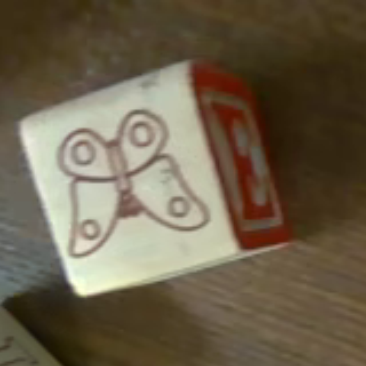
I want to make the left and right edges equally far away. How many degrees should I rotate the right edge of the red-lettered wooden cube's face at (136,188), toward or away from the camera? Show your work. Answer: Normal (right, down, forward): x=-0.41, y=0.00, z=-0.91
Result: turn it away from the camera by 28°
